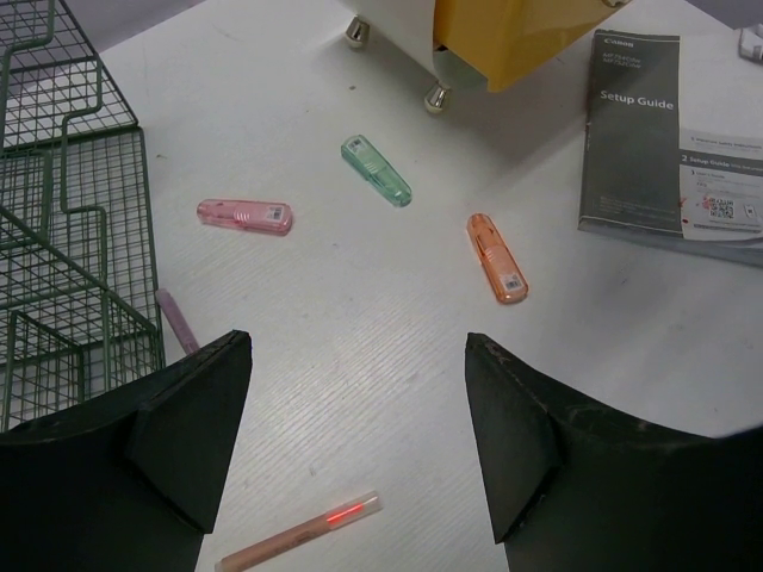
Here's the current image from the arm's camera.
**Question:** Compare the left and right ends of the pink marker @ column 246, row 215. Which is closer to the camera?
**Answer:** Right

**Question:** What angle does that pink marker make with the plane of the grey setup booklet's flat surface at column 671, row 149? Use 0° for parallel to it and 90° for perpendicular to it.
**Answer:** 0 degrees

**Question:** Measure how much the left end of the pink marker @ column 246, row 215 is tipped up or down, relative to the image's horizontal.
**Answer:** Up by 7 degrees

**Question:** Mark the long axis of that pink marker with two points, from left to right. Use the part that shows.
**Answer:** column 197, row 209 and column 292, row 221

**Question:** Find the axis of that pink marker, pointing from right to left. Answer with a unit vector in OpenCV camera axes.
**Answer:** (-0.99, -0.14, 0.10)

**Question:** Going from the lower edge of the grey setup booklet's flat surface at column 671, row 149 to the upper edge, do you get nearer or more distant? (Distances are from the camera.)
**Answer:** More distant

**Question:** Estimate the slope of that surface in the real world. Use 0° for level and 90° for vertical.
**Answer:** 3 degrees

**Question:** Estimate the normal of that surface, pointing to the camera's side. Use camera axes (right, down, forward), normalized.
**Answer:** (-0.04, -0.41, -0.91)

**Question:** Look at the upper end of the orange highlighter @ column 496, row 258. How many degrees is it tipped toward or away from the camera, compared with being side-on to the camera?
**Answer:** Away by 23 degrees

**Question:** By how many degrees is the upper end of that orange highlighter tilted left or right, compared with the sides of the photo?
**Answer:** Left by 26 degrees

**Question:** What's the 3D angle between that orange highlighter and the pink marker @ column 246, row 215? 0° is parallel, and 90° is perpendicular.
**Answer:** 62 degrees

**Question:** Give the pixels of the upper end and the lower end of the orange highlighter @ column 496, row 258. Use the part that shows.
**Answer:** column 474, row 214 and column 517, row 301

